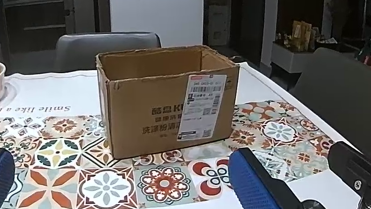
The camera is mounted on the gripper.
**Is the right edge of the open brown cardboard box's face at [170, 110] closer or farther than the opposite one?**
farther

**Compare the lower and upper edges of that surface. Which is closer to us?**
upper

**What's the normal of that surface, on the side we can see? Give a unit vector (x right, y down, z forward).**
x=0.40, y=0.45, z=-0.80

